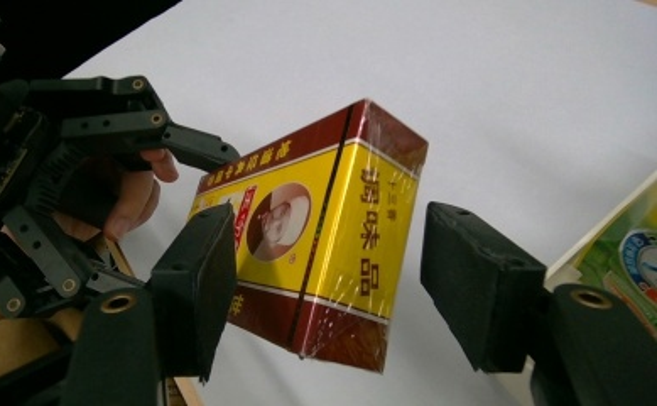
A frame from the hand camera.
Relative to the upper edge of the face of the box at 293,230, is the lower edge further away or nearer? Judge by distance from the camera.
Nearer.

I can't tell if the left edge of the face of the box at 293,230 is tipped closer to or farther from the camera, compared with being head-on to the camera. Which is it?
Farther.

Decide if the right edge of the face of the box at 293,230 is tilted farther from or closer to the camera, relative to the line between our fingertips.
Closer.

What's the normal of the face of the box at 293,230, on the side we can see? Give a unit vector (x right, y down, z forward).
(-0.71, -0.32, -0.62)

